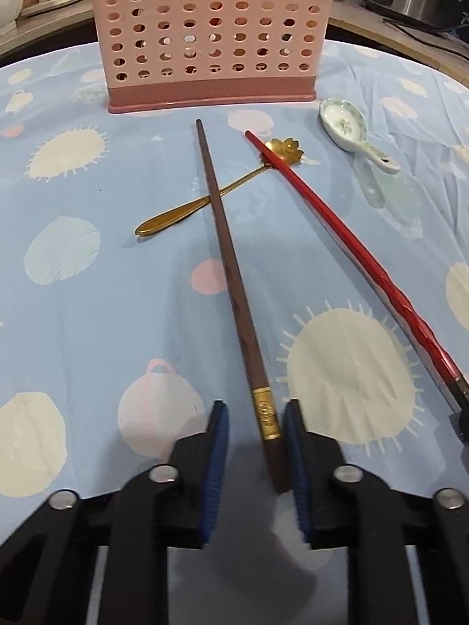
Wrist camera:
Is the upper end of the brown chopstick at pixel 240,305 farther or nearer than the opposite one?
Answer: Farther
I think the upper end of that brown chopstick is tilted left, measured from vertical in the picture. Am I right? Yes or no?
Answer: Yes
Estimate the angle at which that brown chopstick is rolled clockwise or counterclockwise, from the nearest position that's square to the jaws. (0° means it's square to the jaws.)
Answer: Counterclockwise by 17°
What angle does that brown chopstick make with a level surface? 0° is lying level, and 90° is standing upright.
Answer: 1°
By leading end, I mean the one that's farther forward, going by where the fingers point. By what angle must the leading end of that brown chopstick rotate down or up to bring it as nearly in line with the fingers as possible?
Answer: Turn it down by 48°
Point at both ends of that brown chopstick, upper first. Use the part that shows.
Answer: 198,119 and 285,491
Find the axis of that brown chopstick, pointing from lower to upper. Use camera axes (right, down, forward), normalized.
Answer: x=-0.19, y=-0.86, z=0.48
